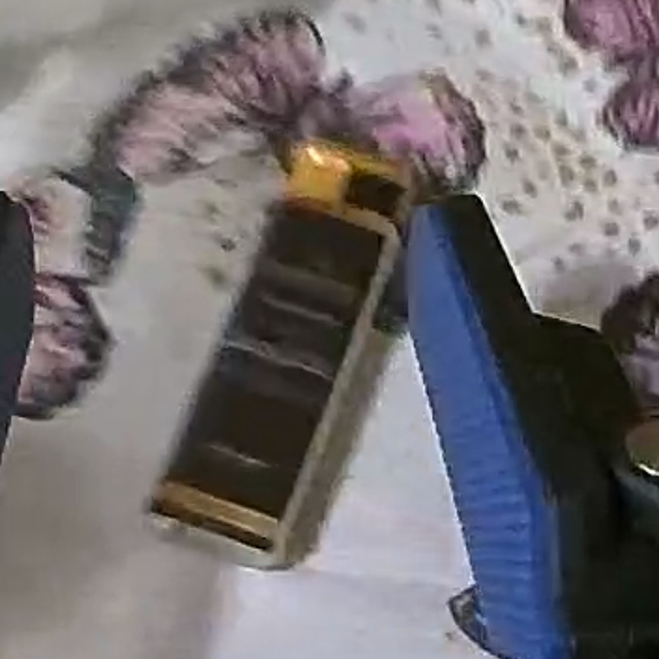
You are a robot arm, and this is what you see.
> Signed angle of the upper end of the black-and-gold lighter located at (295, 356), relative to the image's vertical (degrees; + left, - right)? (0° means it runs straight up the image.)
-20
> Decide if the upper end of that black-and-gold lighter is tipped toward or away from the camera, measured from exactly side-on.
away
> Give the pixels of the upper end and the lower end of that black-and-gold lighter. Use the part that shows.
(367, 153) and (219, 556)
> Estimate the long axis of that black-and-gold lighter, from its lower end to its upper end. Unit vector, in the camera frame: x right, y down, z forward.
[0.30, -0.87, 0.39]
